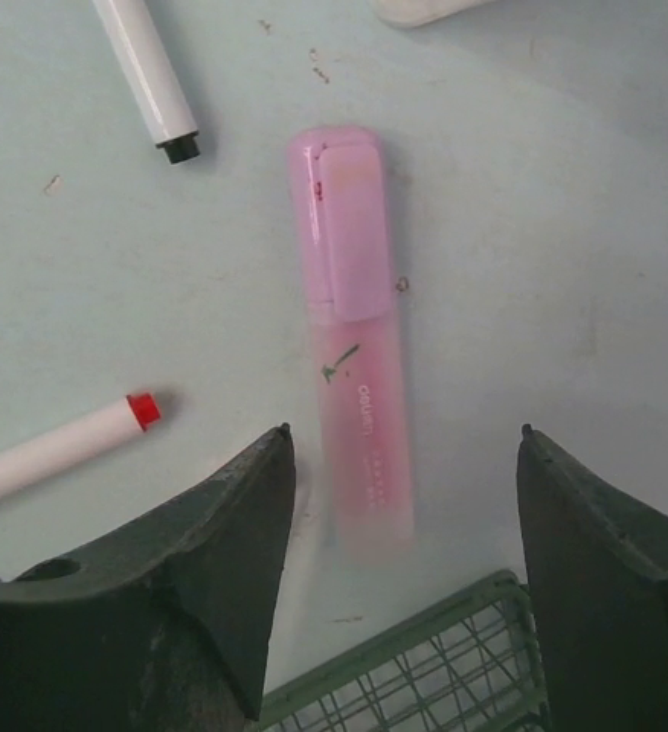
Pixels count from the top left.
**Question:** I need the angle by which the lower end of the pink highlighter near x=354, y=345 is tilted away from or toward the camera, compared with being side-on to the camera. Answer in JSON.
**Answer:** {"direction": "away", "degrees": 23}

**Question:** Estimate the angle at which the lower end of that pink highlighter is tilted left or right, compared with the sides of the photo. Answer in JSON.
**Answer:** {"direction": "right", "degrees": 7}

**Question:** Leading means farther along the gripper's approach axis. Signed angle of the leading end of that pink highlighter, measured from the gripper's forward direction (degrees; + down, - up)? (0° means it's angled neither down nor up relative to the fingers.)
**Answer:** -62

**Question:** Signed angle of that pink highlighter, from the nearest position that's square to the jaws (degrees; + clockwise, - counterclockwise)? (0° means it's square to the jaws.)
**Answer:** -6

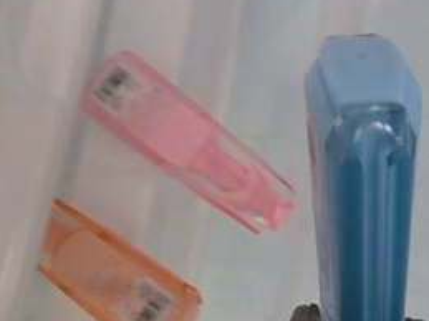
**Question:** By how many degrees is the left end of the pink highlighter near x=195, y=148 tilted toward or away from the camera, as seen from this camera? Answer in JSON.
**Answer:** {"direction": "away", "degrees": 18}

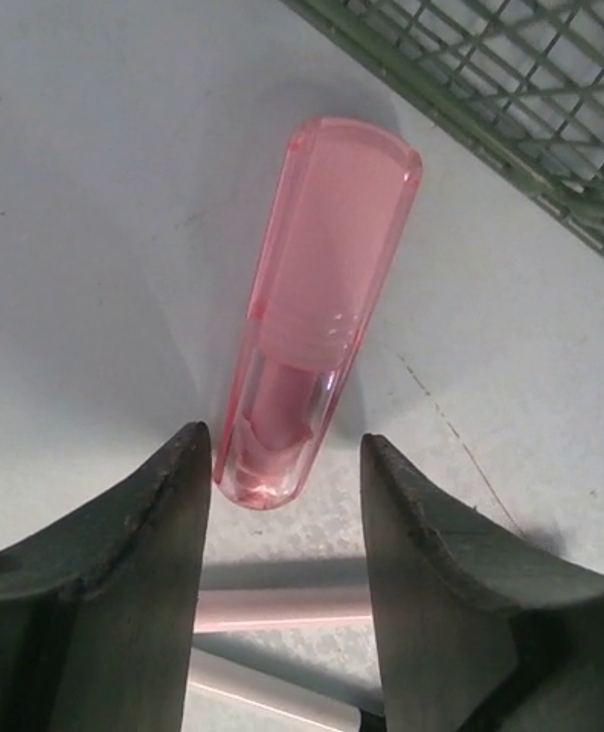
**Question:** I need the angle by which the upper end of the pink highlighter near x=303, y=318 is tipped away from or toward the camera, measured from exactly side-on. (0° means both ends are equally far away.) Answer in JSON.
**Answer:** {"direction": "toward", "degrees": 20}

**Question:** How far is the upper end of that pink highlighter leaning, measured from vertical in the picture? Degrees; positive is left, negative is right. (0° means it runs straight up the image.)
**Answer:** -17

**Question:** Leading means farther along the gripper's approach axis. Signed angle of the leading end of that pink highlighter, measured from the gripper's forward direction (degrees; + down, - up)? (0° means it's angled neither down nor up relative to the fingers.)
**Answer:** -63

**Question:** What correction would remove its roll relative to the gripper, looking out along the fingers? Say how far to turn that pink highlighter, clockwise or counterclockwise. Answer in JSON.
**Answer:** {"turn": "counterclockwise", "degrees": 17}

